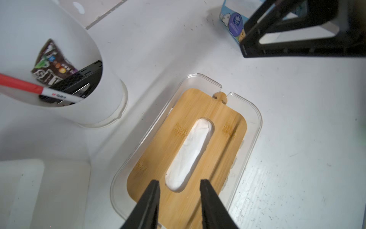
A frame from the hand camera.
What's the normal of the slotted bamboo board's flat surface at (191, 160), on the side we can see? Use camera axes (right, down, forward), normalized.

(0.09, -0.26, -0.96)

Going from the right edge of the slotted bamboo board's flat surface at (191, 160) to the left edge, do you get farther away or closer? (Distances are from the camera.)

Closer.

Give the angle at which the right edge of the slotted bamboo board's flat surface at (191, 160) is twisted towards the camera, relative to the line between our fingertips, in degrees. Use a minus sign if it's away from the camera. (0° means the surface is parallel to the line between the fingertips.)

-4

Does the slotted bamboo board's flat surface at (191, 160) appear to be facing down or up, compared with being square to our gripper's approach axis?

Up.

